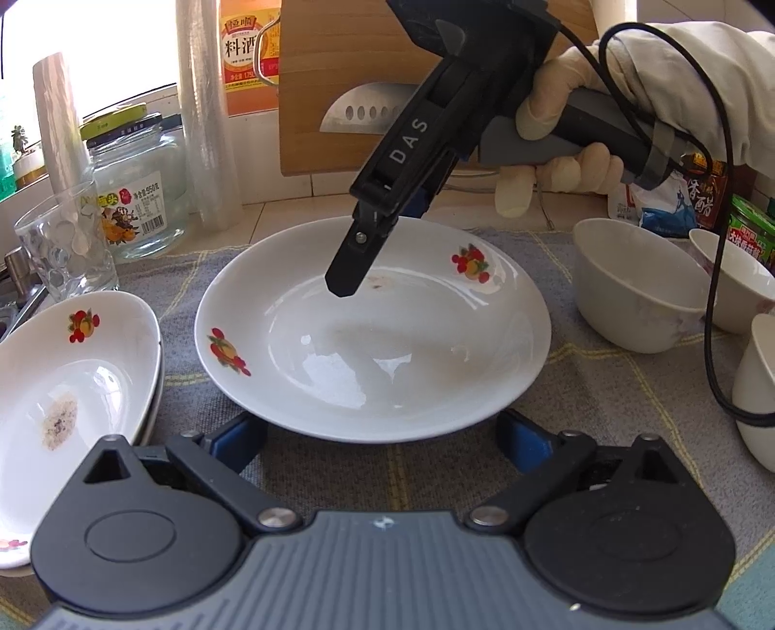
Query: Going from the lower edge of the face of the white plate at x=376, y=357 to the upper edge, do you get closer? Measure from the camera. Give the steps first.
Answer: Normal (right, down, forward): (0.01, -0.77, -0.63)
Result: No
